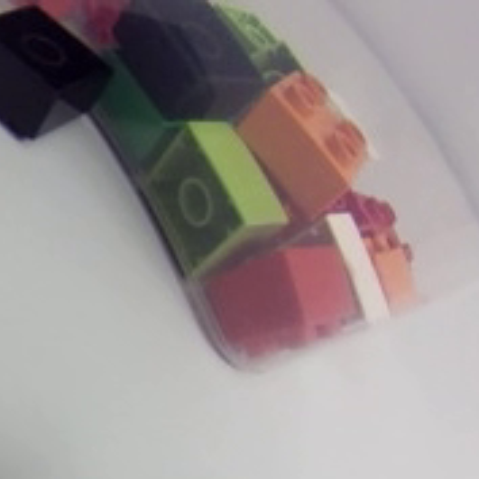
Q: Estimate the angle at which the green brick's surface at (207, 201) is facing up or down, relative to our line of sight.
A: Down by 7 deg
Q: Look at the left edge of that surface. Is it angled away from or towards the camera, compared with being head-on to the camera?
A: Away
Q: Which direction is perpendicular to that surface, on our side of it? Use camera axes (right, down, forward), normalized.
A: [-0.63, 0.11, -0.77]
